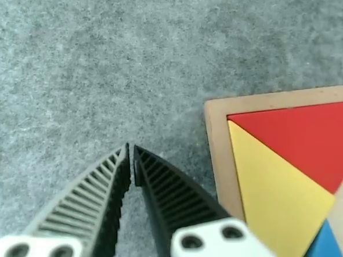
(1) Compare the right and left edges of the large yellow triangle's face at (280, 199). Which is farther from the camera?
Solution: right
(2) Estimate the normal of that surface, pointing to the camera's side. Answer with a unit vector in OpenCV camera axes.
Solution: [0.14, -0.09, -0.99]
